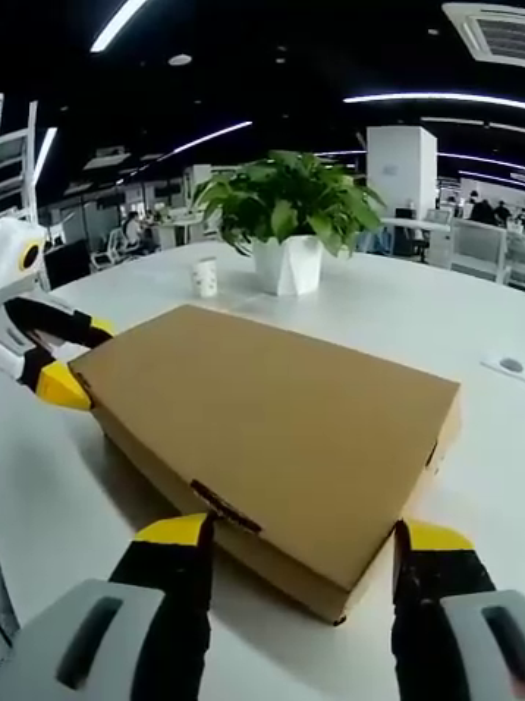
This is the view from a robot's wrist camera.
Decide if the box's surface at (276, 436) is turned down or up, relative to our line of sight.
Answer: up
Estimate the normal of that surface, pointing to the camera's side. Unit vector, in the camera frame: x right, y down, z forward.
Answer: (-0.09, -0.87, -0.48)
